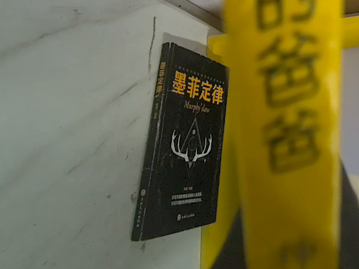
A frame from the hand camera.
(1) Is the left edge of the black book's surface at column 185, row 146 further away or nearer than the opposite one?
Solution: nearer
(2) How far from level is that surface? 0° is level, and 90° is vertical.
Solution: 8°
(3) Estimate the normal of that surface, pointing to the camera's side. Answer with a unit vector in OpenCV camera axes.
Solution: [0.76, 0.02, -0.64]
